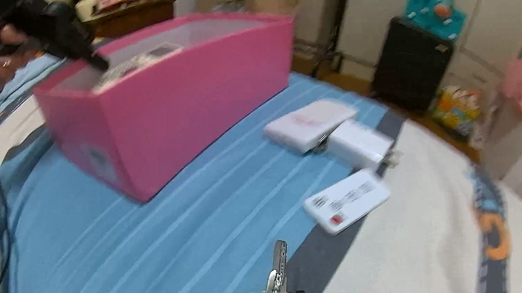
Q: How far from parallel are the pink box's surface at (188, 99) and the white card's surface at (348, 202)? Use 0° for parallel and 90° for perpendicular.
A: 88°.
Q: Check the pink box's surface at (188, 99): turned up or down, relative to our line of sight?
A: Down.
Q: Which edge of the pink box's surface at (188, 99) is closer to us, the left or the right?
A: Left.
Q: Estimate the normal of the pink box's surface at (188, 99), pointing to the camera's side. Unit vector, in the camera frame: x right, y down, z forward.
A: x=0.85, y=0.34, z=-0.41
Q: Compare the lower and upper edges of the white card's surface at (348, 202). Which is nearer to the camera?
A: Lower.
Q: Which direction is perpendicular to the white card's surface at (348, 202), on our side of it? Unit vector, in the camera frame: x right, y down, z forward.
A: x=0.05, y=-0.77, z=-0.63
